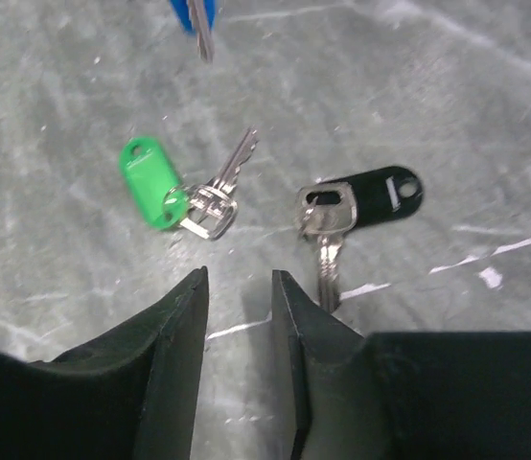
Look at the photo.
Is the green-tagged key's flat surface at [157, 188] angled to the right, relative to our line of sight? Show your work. Normal (right, down, forward): (-0.21, -0.18, -0.96)
Result: Nope.
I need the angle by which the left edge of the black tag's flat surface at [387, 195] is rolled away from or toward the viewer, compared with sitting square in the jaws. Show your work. Normal (right, down, forward): (-0.09, -0.15, -0.98)
Line between the fingertips: (1.00, 0.00, 0.01)
Result: Away by 6°.
